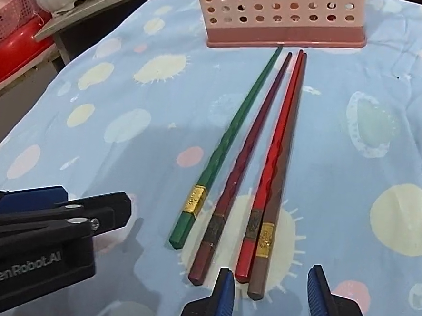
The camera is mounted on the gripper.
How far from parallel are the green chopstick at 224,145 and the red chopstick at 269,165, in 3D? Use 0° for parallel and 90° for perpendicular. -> 4 deg
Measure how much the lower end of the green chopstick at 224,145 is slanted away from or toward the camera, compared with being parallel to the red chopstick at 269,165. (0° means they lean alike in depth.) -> 2 deg away from the camera
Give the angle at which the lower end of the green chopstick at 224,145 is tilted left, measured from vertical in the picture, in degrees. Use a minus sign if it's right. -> 28
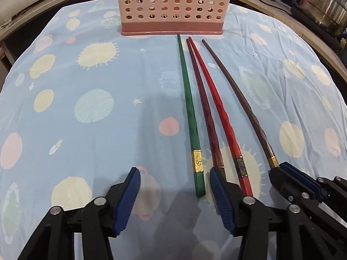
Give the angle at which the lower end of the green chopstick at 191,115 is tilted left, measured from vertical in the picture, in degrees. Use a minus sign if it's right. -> -8
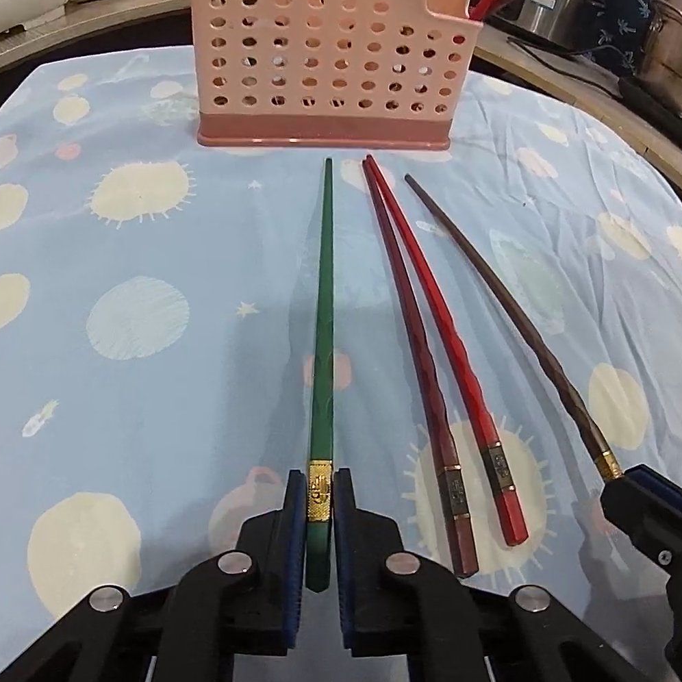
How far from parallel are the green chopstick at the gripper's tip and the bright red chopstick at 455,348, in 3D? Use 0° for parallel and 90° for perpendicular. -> 13 deg
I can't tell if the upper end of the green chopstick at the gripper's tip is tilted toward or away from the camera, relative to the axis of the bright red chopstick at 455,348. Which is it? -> Away from the camera
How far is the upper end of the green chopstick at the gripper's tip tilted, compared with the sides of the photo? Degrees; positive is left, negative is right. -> -2
